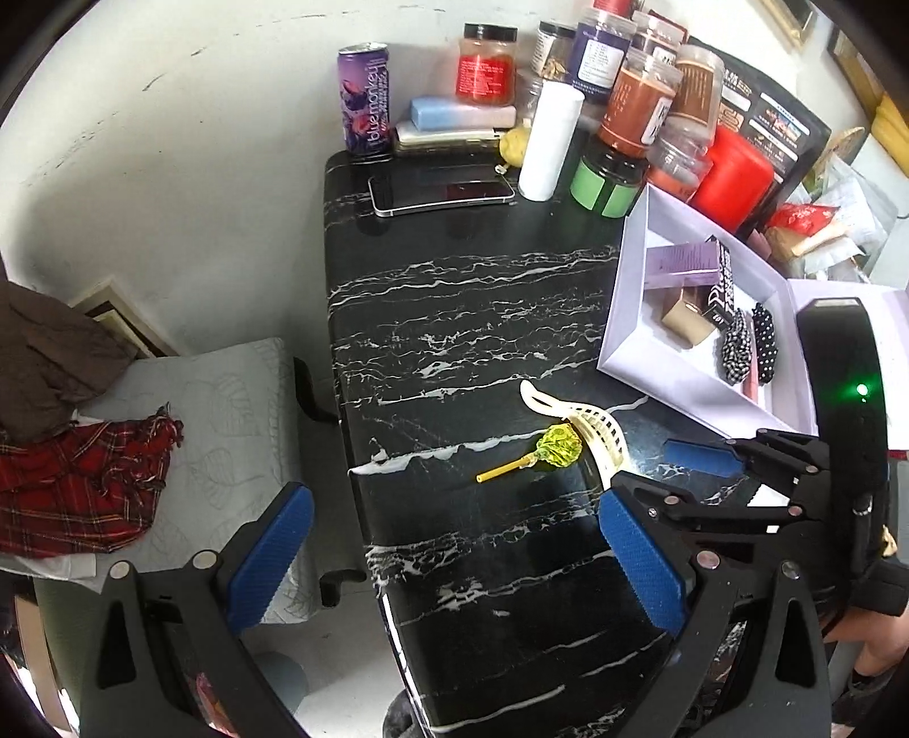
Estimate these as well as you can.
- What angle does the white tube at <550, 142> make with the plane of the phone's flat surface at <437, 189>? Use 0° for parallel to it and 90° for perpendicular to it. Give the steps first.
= Ends: upper <567, 84>; lower <532, 200>
Axis, lower to upper (right, down, forward): [0.07, -0.43, -0.90]
Other normal: [0.07, -0.45, -0.89]
Result: 89°
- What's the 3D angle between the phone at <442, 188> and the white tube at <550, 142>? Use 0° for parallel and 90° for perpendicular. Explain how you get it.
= Ends: right <515, 184>; left <370, 198>
Axis, left to right (right, down, forward): [0.97, -0.20, 0.17]
Other ends: upper <567, 84>; lower <532, 200>
Other axis, lower to upper: [0.07, -0.43, -0.90]
Result: 90°
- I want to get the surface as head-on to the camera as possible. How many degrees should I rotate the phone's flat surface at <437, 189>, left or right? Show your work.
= Normal (right, down, forward): [0.07, -0.45, -0.89]
Result: turn it left by 3°
